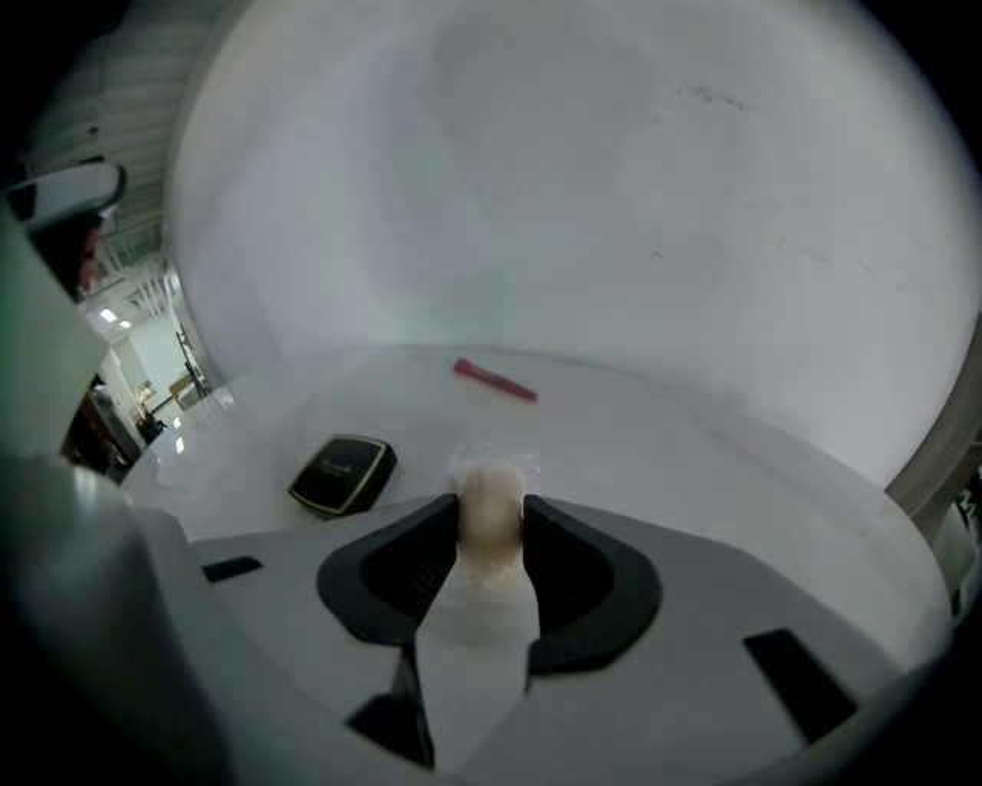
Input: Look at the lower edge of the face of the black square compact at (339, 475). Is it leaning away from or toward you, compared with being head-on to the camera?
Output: Toward me.
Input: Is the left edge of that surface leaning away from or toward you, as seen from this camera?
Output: Away from me.
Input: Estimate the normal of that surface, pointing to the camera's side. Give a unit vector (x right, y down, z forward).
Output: x=-0.10, y=-0.80, z=-0.60
